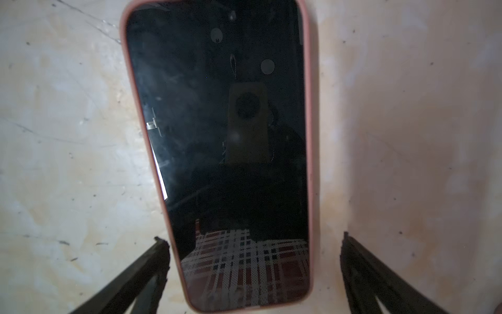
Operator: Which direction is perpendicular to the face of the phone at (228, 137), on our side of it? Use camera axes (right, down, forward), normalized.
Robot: x=0.02, y=0.24, z=-0.97
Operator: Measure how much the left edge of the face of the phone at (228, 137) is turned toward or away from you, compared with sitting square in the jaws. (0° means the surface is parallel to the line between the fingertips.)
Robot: 2 deg toward me
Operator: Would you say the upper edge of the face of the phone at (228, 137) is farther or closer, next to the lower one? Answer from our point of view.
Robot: Closer
